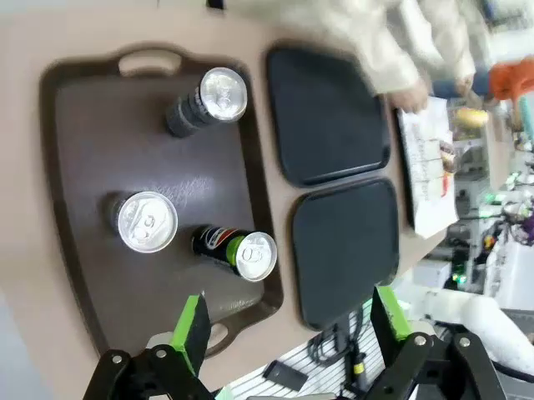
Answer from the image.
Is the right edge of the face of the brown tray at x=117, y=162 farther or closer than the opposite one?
Farther
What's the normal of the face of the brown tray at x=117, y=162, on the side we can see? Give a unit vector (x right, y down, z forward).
[0.60, 0.02, -0.80]
